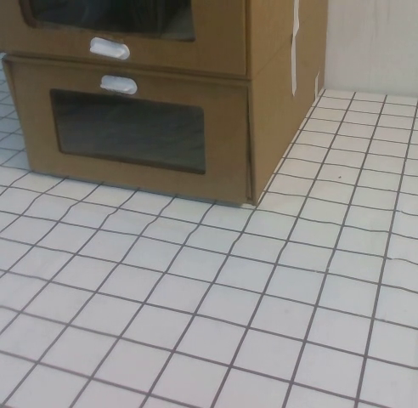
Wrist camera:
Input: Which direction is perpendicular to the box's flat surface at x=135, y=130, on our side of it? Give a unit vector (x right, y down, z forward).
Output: (-0.38, 0.55, -0.75)
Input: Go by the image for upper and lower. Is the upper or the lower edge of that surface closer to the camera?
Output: Upper.
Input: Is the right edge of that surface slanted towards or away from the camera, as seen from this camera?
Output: Towards.
